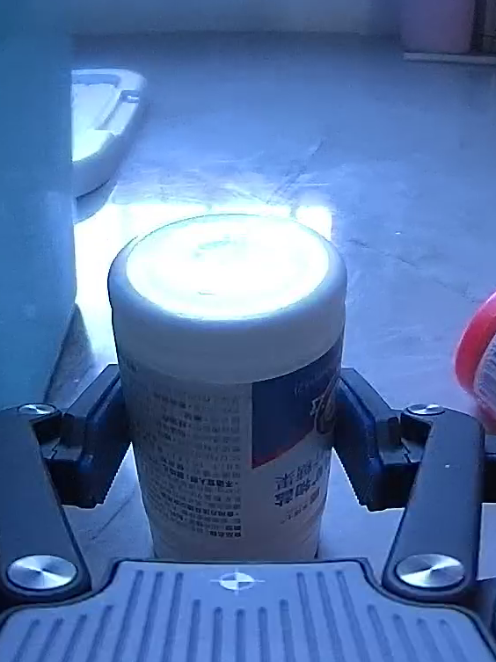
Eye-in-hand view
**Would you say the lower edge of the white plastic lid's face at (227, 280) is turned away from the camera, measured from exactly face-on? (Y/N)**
N

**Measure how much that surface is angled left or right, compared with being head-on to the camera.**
3° left

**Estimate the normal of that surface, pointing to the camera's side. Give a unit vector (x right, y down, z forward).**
[-0.01, -0.80, -0.60]

